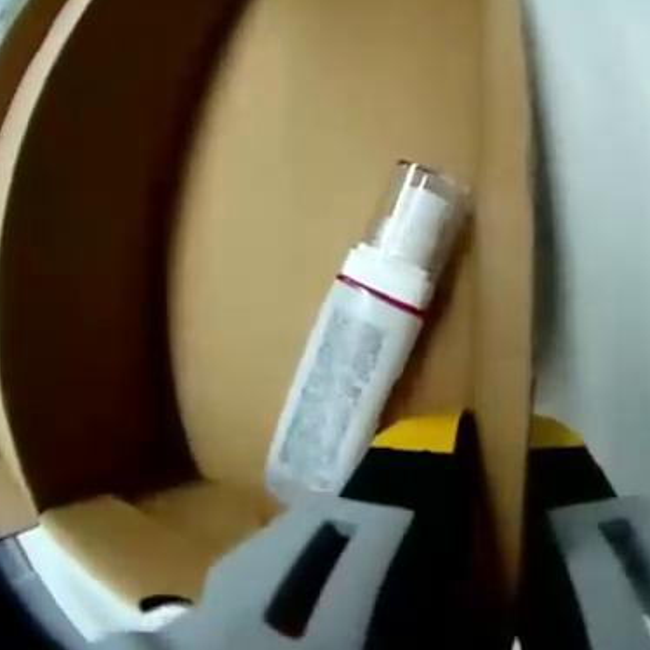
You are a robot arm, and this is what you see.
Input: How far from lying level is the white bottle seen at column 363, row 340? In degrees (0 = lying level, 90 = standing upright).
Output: 6°.
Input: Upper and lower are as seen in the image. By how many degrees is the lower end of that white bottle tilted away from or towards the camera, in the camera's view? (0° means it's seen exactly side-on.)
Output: 5° away.
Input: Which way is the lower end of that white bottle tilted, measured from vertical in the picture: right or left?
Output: Left.
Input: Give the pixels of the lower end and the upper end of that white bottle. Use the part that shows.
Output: column 289, row 504 and column 446, row 176
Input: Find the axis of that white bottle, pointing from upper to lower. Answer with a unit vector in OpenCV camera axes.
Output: (-0.45, 0.89, 0.07)
